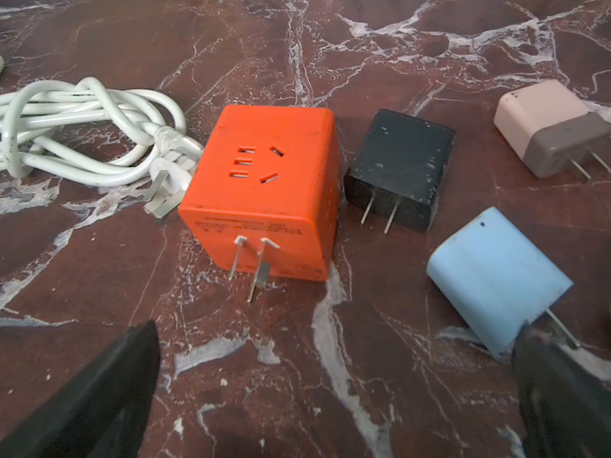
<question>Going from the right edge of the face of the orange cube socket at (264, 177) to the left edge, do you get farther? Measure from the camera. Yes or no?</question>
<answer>yes</answer>
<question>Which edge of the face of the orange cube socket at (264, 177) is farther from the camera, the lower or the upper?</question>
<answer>upper</answer>
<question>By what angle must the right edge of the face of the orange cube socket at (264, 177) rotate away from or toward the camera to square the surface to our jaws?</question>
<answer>turn it away from the camera by 6°</answer>
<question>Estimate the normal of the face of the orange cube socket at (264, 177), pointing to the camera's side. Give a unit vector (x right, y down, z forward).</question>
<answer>x=-0.15, y=-0.47, z=-0.87</answer>
